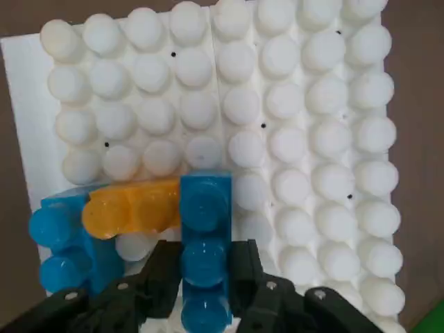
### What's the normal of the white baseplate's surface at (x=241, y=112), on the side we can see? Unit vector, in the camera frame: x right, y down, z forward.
[-0.04, 0.08, -1.00]

